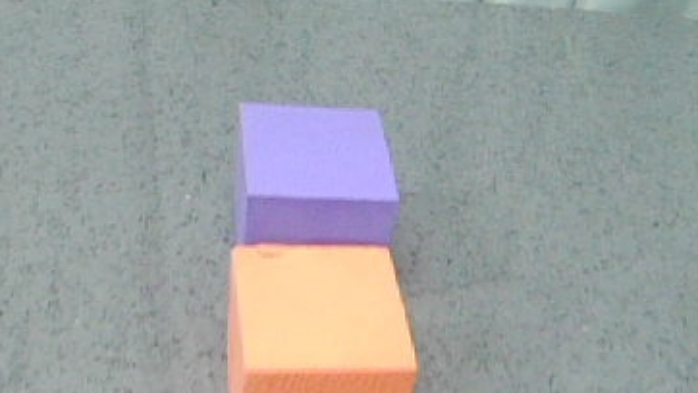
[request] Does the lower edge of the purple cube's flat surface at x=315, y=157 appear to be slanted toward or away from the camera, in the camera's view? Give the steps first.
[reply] Normal (right, down, forward): [0.12, -0.76, -0.64]
Result: toward
